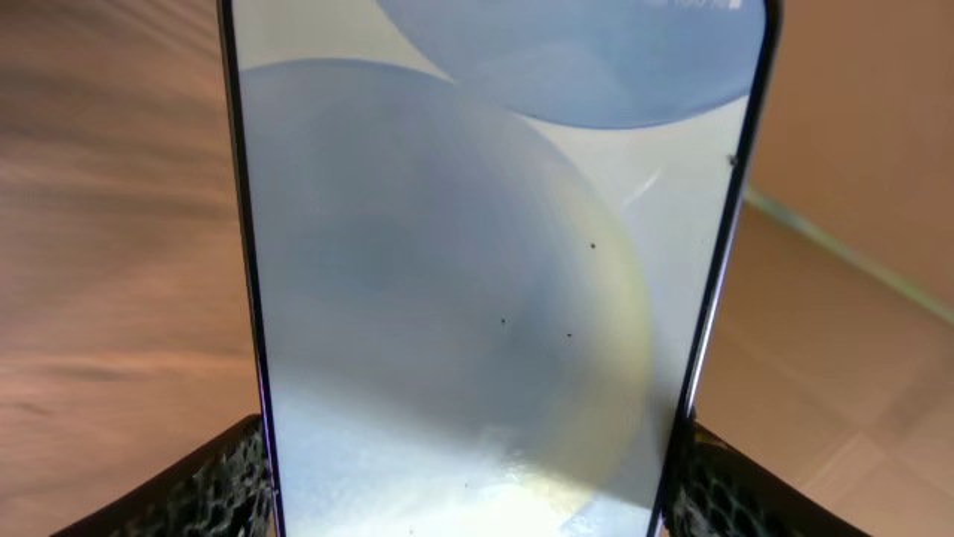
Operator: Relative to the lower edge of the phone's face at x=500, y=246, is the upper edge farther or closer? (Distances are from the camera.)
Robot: closer
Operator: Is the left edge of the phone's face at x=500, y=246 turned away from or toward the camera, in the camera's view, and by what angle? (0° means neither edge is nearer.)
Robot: toward by 3°
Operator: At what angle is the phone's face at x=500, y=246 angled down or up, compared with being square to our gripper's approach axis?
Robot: up by 9°
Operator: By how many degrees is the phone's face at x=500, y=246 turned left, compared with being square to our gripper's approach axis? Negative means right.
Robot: -1
